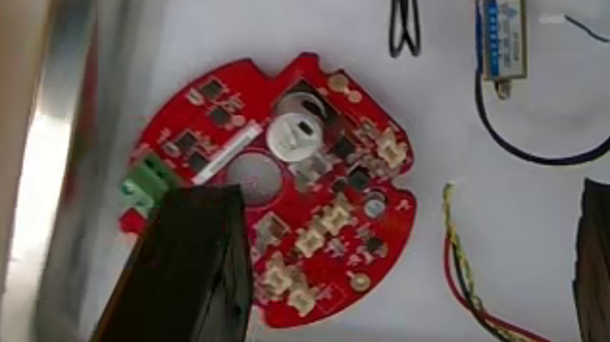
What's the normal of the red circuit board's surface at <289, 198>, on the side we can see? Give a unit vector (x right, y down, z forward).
[-0.07, 0.49, -0.87]
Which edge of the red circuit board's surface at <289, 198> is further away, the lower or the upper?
Lower.
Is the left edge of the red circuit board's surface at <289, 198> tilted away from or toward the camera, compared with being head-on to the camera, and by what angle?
Away by 6°.
